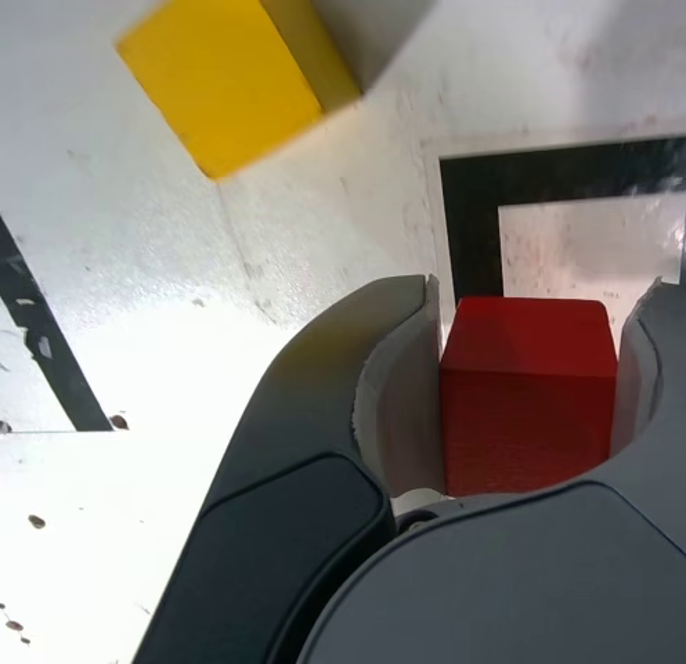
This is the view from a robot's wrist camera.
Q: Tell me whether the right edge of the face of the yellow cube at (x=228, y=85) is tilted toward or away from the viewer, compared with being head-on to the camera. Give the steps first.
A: Normal (right, down, forward): x=-0.27, y=0.49, z=-0.83
Result: Toward the viewer
